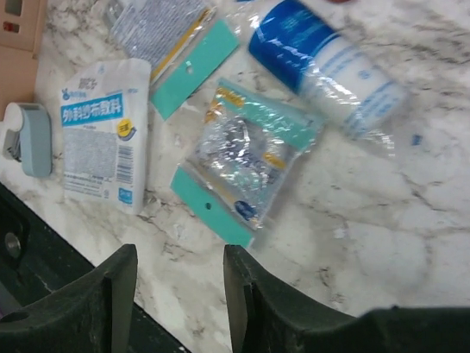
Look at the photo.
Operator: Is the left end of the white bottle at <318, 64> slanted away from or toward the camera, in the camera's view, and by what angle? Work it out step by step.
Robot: Ends: left <248, 7>; right <387, 121>
Axis, right to left (right, down, forward): [-0.67, -0.69, 0.25]
Result: 18 deg away.
